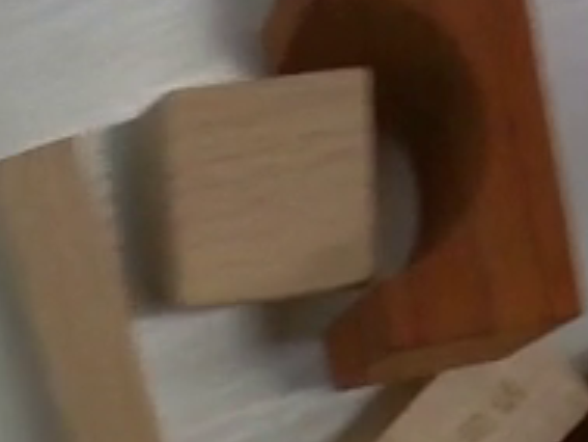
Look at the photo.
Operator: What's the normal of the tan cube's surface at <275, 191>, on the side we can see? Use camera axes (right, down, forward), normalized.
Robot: [0.27, -0.05, -0.96]
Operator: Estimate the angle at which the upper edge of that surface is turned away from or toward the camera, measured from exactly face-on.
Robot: Away from the camera by 4 degrees
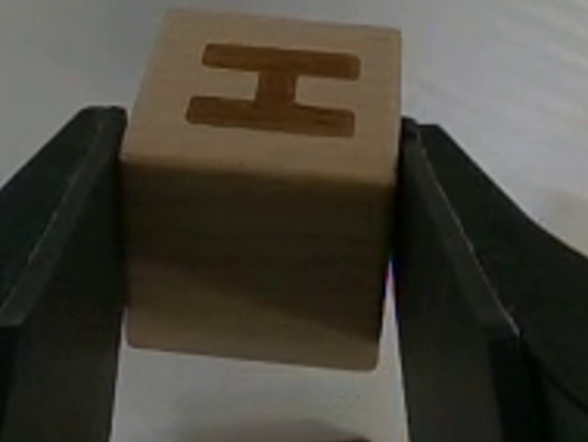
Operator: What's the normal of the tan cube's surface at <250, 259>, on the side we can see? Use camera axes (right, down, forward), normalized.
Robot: [-0.09, 0.65, -0.76]
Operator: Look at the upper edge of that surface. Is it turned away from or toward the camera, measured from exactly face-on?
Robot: Toward the camera
